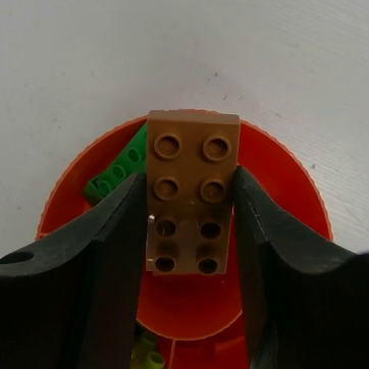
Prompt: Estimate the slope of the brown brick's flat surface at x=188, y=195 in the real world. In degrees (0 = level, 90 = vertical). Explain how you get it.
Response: Normal (right, down, forward): [-0.03, 0.43, -0.90]
Up: [0.00, -0.04, -1.00]
Result: 28°

